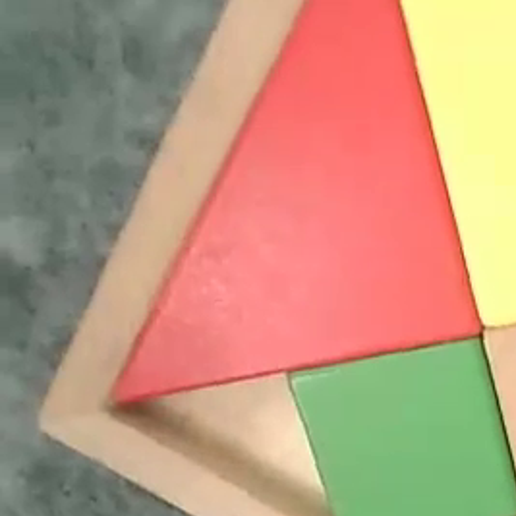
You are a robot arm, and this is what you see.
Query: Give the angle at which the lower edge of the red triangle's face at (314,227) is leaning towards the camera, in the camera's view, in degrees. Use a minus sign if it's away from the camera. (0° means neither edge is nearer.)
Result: -6
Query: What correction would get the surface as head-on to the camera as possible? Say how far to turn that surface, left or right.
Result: turn it right by 20 degrees
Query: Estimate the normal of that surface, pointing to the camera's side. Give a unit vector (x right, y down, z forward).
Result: (-0.38, 0.13, -0.91)
